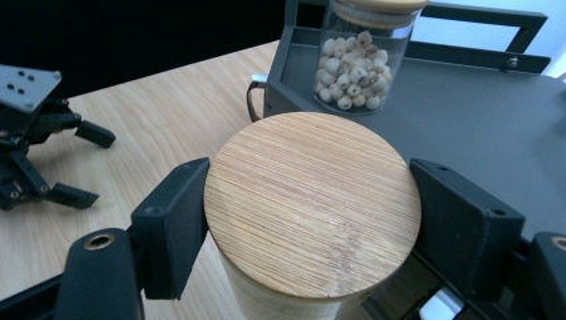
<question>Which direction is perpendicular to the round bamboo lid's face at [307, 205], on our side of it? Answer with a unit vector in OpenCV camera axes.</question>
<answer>x=0.04, y=-0.62, z=-0.79</answer>
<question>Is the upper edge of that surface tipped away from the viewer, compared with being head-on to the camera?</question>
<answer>yes</answer>
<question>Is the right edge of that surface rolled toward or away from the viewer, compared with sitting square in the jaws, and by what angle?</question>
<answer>away by 2 degrees</answer>
